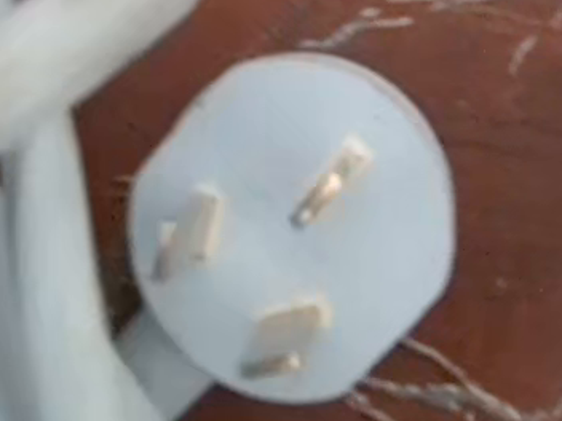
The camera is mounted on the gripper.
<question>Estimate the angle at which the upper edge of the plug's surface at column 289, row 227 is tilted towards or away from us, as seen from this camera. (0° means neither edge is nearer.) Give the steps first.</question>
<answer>Normal (right, down, forward): (-0.01, 0.11, -0.99)
Result: 7° towards</answer>
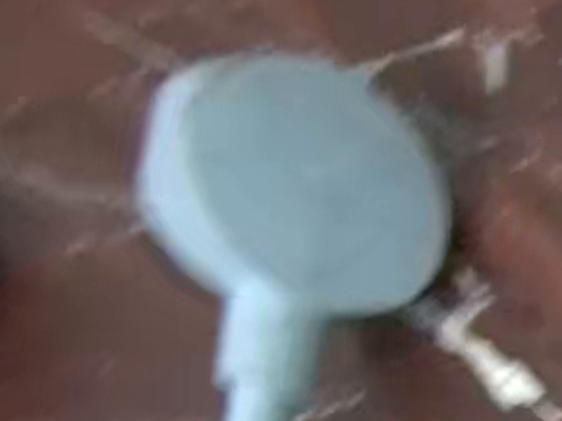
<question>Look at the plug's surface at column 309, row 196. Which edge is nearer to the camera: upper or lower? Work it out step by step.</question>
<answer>Normal (right, down, forward): (0.38, -0.13, -0.92)
Result: Lower</answer>
